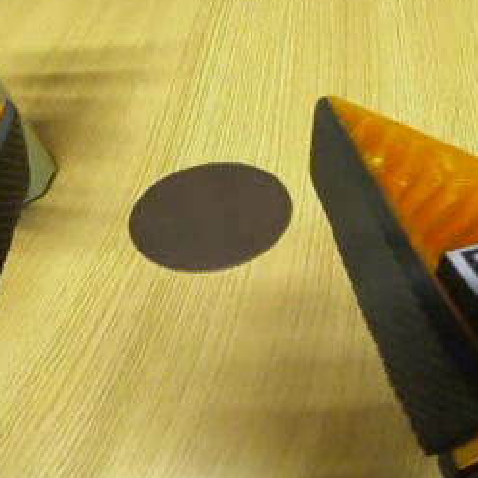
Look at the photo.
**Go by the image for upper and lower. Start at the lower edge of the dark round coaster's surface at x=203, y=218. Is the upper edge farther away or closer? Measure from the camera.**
farther away

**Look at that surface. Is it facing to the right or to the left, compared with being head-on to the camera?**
left

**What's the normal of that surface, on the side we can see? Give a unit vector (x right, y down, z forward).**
x=-0.23, y=-0.45, z=-0.86

